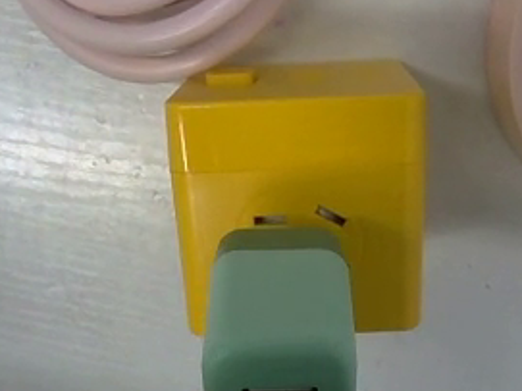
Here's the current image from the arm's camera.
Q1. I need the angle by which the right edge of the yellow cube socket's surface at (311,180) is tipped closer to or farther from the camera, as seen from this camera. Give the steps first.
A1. Normal (right, down, forward): (-0.05, 0.28, -0.96)
Result: 0 degrees

